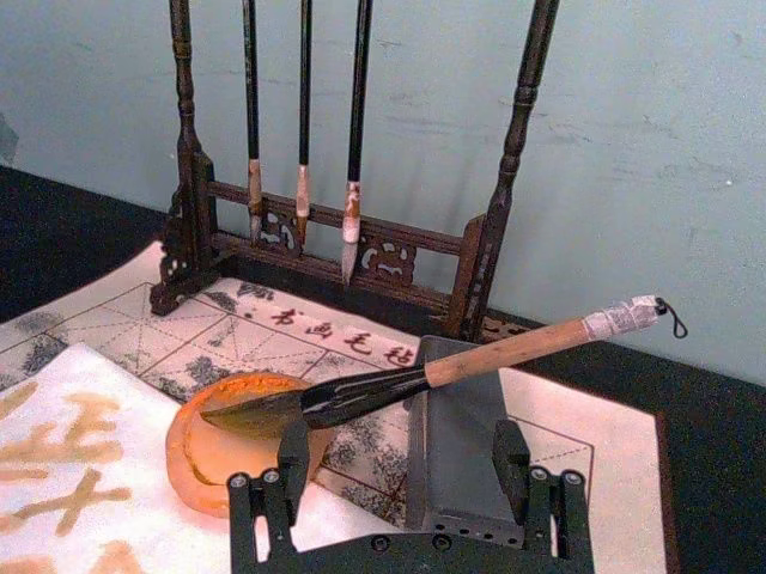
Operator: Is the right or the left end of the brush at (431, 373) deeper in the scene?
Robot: left
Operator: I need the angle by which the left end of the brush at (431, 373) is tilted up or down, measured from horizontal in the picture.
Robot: down by 16°
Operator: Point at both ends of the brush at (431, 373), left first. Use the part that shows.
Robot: (205, 436) and (668, 306)
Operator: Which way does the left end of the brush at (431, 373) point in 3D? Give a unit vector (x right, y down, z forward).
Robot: [-0.86, 0.33, 0.40]
